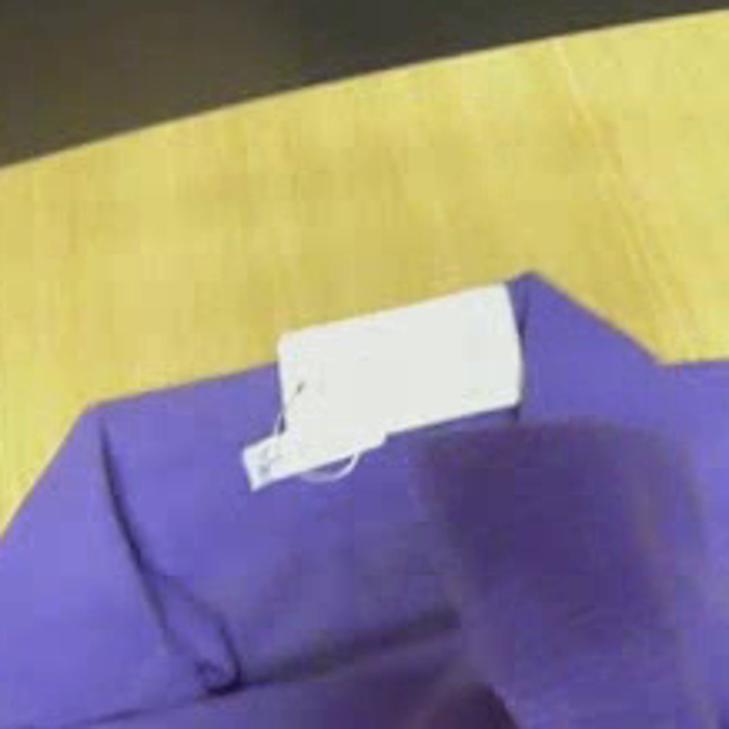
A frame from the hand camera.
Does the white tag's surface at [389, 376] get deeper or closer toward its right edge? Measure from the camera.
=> Closer
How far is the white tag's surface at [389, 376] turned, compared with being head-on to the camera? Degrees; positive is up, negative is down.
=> 28
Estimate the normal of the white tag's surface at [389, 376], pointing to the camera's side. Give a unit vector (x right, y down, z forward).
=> x=-0.20, y=-0.47, z=-0.86
